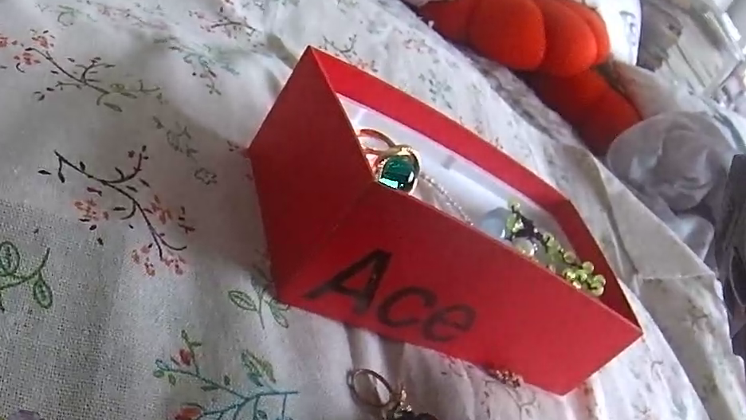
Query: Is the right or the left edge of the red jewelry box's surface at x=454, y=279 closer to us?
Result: Left.
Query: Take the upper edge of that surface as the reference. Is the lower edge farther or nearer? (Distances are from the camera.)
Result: Farther.
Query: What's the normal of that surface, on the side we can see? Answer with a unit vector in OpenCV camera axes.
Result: (0.24, 0.64, -0.73)
